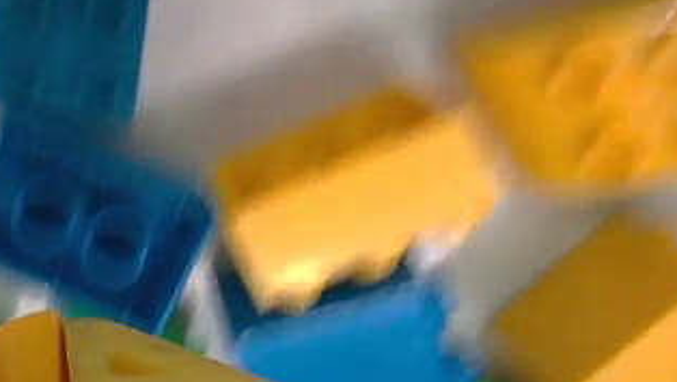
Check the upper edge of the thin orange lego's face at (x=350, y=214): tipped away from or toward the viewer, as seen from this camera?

Toward.

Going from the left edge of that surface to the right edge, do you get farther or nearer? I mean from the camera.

Farther.

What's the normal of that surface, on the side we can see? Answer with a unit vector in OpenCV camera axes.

[0.23, 0.32, -0.92]

